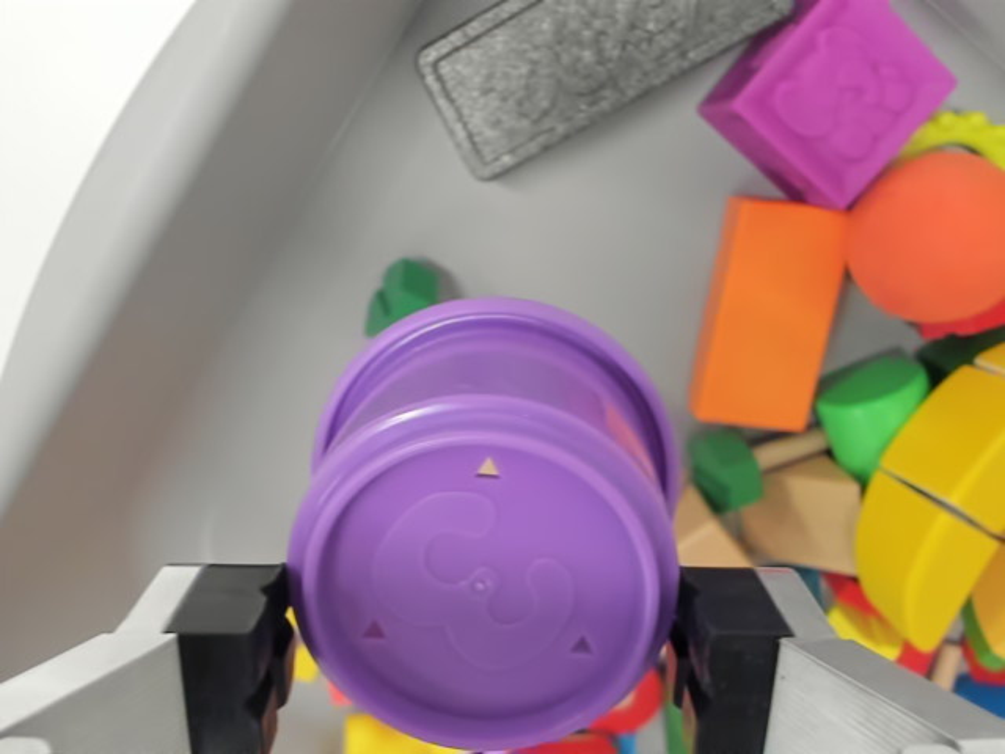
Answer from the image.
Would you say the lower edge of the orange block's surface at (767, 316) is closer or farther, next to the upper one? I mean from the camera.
Farther

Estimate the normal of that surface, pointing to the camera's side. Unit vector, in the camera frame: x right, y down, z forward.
x=-0.04, y=0.29, z=-0.96

